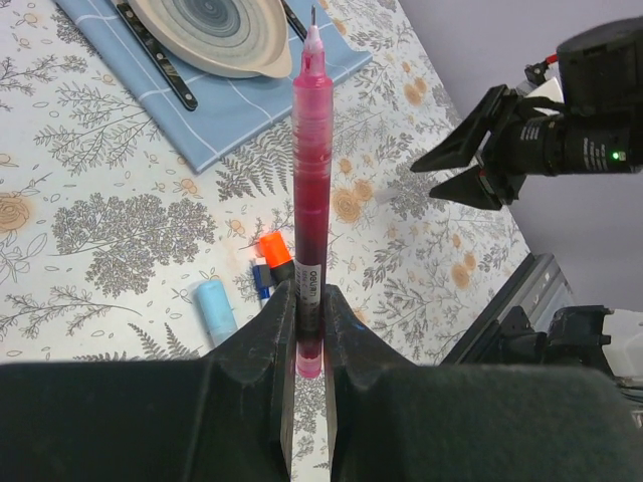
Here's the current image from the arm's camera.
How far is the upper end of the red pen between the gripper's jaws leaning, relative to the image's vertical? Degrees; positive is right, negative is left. 1
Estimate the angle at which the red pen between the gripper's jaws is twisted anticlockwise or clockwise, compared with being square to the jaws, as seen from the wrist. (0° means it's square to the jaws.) clockwise by 1°
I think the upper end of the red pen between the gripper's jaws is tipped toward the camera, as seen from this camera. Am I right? yes
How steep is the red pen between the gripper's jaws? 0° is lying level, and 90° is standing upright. 44°
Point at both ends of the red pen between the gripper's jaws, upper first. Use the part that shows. (314, 7) and (308, 377)
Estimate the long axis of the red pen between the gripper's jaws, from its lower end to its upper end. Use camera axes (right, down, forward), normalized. x=0.03, y=-0.81, z=-0.59
